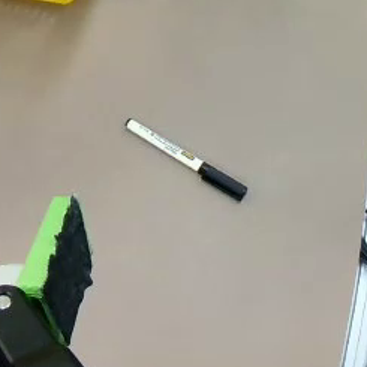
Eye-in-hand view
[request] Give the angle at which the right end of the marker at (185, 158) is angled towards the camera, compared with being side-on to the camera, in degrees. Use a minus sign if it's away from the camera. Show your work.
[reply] Ends: right (244, 195); left (127, 120)
Axis, left to right (right, down, forward): x=0.81, y=0.53, z=-0.24
Result: 15
